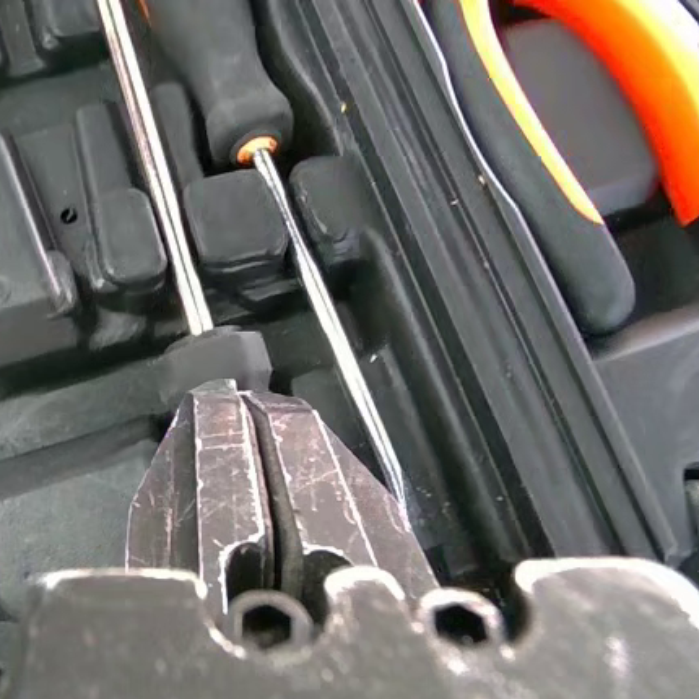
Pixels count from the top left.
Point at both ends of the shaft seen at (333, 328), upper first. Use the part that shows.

(259, 151) and (405, 506)

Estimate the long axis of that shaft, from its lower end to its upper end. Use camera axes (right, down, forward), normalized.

[-0.37, -0.91, 0.17]

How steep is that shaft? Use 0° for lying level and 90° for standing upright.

3°.

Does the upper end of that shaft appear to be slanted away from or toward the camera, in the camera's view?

Away.

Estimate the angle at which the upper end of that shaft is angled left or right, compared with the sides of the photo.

Left by 22°.

